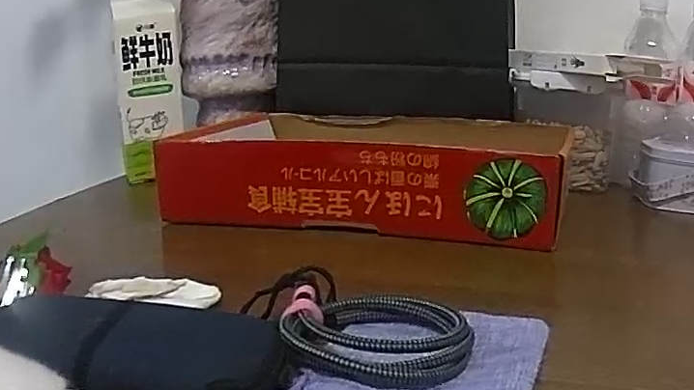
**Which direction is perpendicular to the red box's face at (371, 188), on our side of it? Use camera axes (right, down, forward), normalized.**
(-0.32, 0.23, -0.92)

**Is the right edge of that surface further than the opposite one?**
No.

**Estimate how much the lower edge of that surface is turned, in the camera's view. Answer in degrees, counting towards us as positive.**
-13

